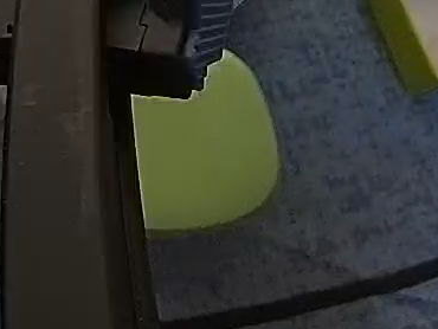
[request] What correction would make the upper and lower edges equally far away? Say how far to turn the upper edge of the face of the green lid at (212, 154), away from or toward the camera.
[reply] Turn it toward the camera by 2 degrees
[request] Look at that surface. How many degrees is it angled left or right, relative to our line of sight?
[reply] Right by 3 degrees
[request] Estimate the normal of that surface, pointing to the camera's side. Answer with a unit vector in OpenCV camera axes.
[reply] [0.06, -0.02, -1.00]
